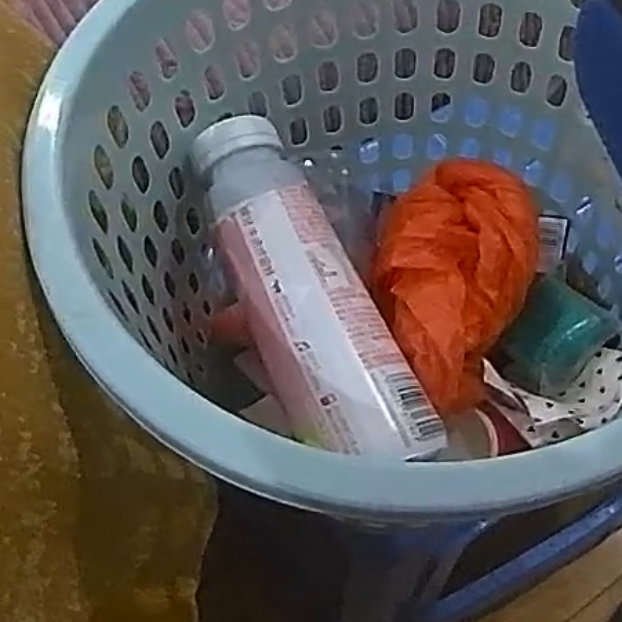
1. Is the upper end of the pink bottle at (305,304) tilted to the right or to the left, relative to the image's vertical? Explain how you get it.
Ends: upper (217,122); lower (400,478)
Result: left
